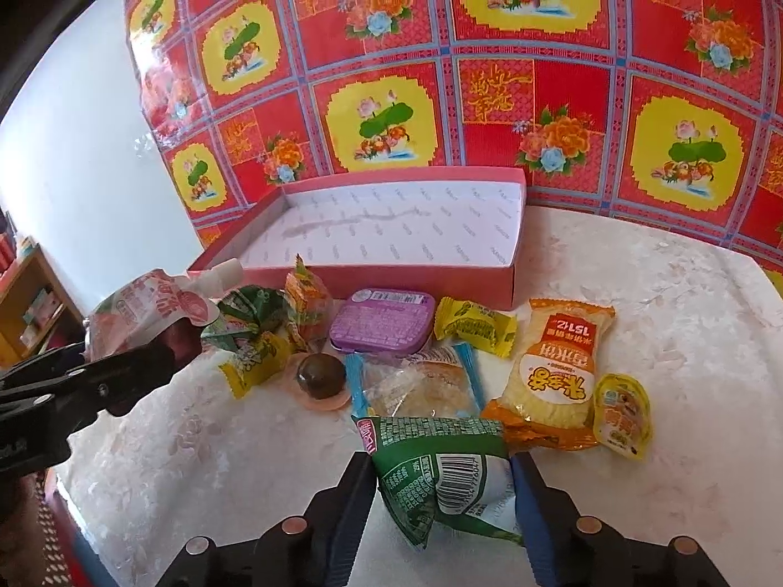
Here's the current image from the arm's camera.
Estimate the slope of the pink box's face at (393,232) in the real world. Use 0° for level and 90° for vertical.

1 deg.

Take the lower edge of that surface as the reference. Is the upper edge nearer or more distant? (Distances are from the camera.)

More distant.

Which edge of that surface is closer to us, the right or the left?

The right edge.

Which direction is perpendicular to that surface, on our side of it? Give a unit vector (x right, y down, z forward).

x=-0.20, y=-0.76, z=-0.62

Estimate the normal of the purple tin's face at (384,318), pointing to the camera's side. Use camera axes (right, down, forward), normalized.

x=-0.21, y=-0.76, z=-0.62

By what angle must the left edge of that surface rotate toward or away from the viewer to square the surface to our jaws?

Turn it 6 deg toward the viewer.

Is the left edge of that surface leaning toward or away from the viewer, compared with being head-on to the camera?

Away from the viewer.

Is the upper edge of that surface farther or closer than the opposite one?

Farther.

